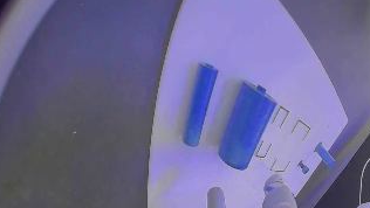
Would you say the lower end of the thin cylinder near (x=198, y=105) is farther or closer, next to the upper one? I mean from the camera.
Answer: farther
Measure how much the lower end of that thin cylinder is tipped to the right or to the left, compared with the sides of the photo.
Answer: 15° left
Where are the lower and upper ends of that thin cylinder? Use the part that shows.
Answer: (x=189, y=145) and (x=210, y=66)
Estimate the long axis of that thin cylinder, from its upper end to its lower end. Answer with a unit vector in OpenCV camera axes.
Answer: (-0.25, 0.93, 0.27)
